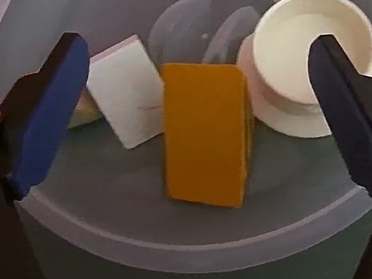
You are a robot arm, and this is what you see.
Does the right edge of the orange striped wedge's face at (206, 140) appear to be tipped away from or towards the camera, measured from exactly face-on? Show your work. Normal (right, down, forward): [-0.29, 0.37, -0.88]
Result: towards
